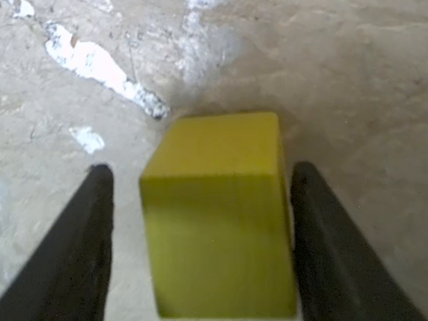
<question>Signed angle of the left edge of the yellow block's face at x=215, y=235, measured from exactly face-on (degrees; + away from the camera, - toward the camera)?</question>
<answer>5</answer>
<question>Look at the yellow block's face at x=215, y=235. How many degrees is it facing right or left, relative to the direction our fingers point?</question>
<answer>left by 8 deg</answer>
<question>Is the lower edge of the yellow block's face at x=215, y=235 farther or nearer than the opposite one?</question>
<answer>farther</answer>
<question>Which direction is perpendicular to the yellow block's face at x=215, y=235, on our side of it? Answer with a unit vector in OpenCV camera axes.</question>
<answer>x=-0.08, y=0.34, z=-0.94</answer>
